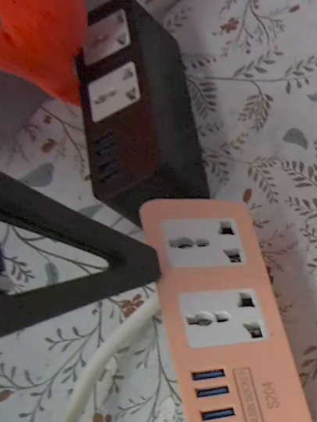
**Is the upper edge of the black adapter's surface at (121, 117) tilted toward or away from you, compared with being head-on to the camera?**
Away.

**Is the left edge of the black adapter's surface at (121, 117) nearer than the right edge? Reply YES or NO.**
NO

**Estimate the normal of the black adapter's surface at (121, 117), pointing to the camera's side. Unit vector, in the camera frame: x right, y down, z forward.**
x=-0.69, y=-0.52, z=-0.51

